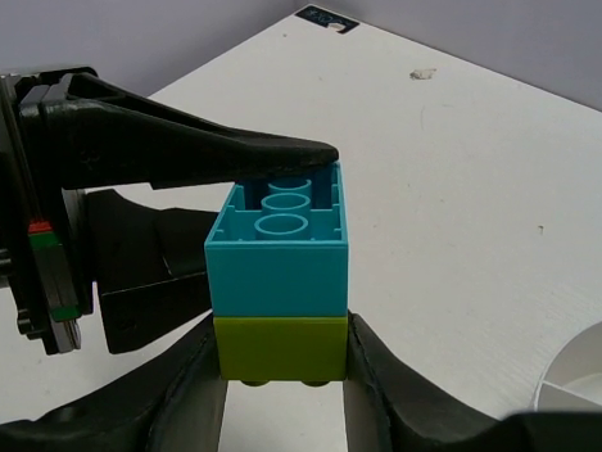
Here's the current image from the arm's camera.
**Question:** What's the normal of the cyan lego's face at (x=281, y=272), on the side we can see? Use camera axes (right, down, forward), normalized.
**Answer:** x=0.00, y=0.44, z=-0.90

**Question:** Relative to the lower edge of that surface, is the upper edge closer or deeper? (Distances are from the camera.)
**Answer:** closer

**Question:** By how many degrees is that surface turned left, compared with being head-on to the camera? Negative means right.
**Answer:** 2

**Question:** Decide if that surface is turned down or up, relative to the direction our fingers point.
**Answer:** up

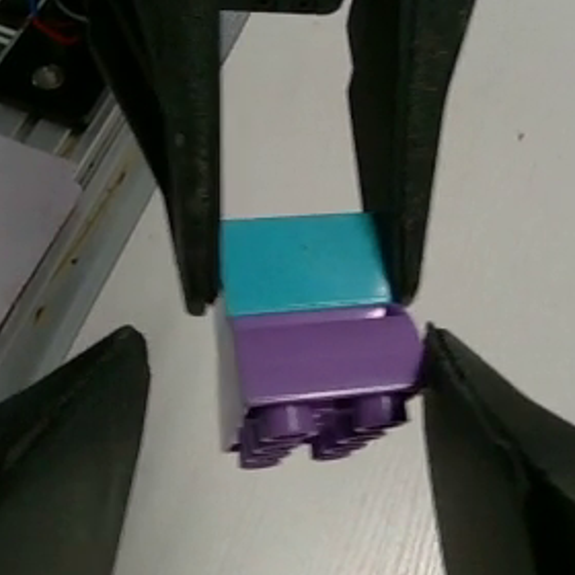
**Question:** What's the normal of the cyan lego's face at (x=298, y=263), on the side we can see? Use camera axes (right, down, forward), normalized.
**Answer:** x=0.13, y=-0.46, z=-0.88

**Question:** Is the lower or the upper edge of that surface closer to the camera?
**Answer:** the lower edge

